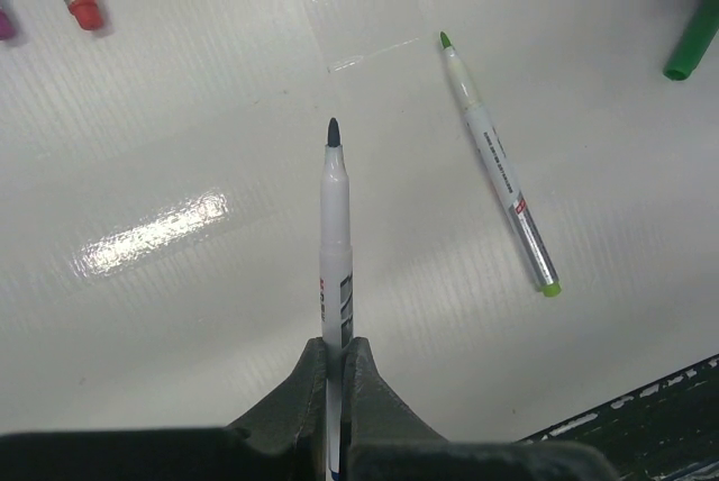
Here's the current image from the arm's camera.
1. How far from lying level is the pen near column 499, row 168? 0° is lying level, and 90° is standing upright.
1°.
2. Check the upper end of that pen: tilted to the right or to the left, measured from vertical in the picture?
Left.
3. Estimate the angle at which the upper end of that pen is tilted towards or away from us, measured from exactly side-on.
8° towards.
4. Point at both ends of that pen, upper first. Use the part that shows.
column 441, row 33 and column 553, row 296
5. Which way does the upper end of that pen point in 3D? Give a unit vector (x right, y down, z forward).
x=-0.45, y=-0.88, z=-0.14
